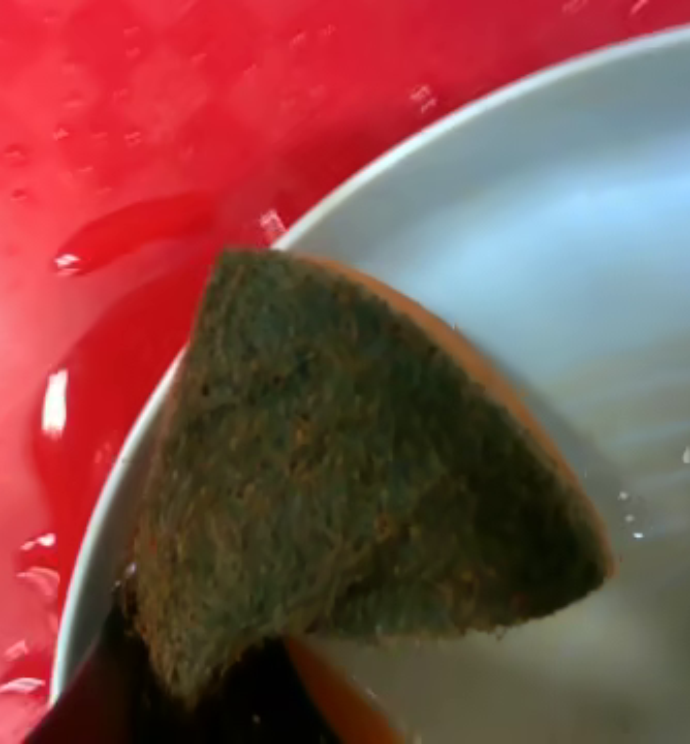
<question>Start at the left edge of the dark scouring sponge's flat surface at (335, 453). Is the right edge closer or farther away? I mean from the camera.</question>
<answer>farther away</answer>
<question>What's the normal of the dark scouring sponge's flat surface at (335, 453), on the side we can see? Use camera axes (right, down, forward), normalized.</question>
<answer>x=0.43, y=-0.12, z=-0.90</answer>
